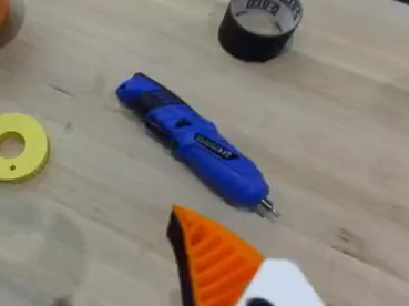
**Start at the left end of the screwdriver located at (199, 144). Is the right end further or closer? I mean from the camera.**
closer

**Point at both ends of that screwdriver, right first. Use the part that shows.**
(277, 217) and (127, 77)

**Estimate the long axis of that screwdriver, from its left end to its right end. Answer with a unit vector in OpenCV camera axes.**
[0.70, 0.69, -0.19]

